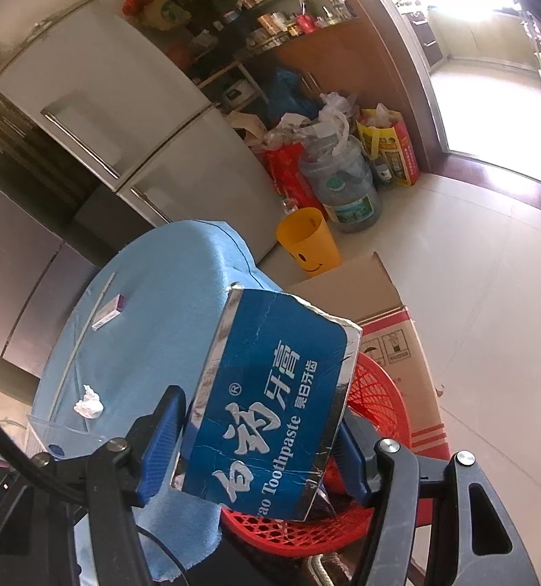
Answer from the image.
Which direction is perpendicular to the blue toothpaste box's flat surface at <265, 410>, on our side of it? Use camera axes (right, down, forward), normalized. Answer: (-0.06, -0.35, -0.94)
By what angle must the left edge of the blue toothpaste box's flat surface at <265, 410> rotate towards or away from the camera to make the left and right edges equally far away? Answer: Turn it 4° towards the camera.
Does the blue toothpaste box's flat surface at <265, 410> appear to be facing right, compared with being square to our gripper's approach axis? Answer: No.
